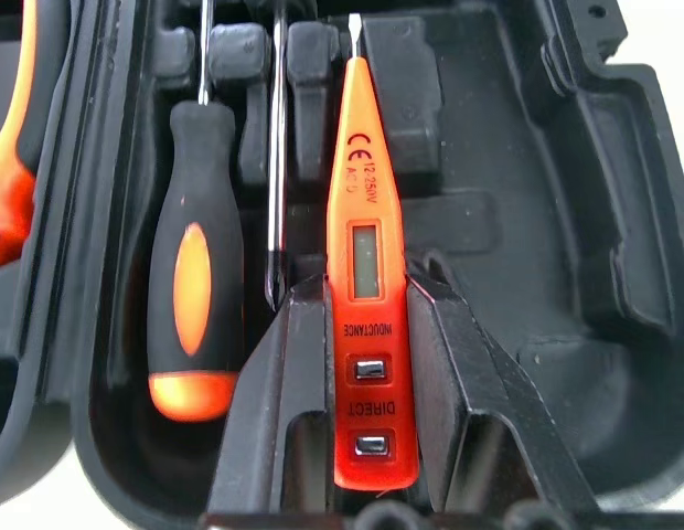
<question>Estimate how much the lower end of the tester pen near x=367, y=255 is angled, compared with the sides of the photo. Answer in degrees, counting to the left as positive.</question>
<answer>-3</answer>
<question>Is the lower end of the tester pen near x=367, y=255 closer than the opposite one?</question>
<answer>yes</answer>
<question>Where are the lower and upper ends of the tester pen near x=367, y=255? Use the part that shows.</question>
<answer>x=378, y=490 and x=356, y=14</answer>
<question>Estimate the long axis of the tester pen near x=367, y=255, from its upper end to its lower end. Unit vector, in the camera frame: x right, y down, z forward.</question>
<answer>(0.02, 0.93, -0.35)</answer>
